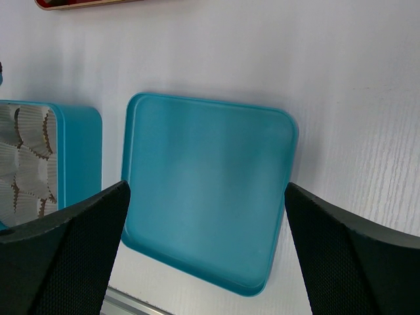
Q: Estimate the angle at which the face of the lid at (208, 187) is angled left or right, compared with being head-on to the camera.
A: Left by 25°
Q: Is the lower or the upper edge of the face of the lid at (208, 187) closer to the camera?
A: The upper edge
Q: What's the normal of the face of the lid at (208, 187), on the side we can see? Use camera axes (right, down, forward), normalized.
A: (-0.40, 0.10, -0.91)
